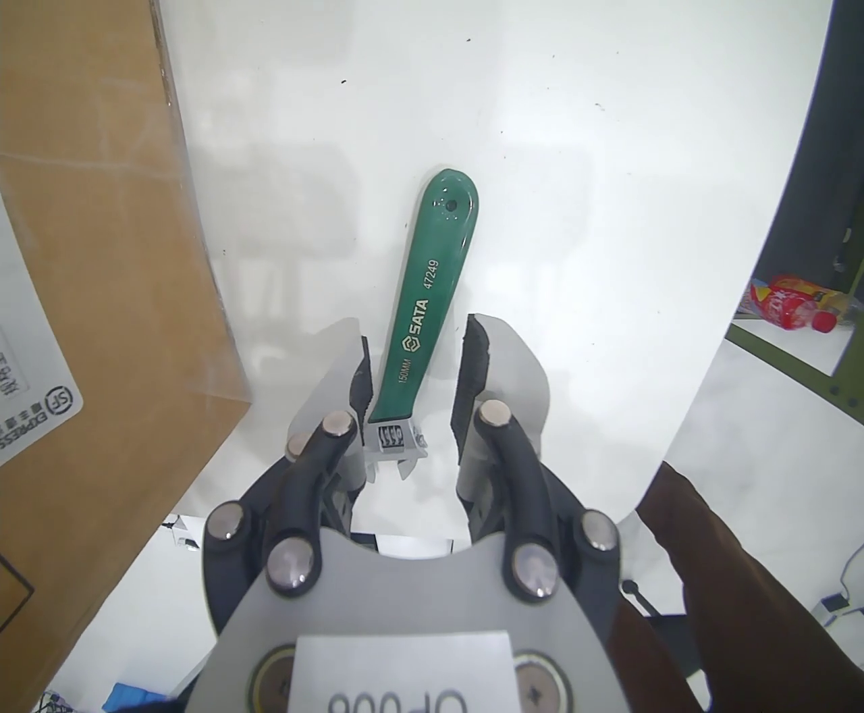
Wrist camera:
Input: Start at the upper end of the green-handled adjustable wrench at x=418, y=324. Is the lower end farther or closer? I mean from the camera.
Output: Farther.
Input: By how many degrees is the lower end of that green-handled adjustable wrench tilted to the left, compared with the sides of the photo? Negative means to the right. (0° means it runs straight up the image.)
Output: 15
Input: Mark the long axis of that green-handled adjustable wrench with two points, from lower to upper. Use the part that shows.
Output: x=379, y=473 and x=458, y=171
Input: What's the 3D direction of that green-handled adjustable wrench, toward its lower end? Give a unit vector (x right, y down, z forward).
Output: x=-0.25, y=0.87, z=0.41
